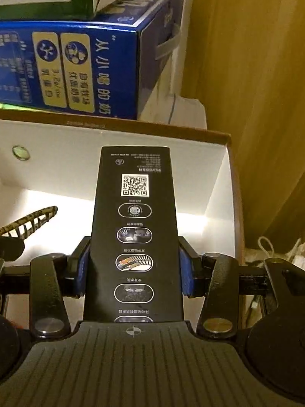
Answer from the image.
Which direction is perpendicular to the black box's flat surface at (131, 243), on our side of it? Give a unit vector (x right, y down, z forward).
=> [0.04, -0.63, -0.78]
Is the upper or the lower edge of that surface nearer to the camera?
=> Lower
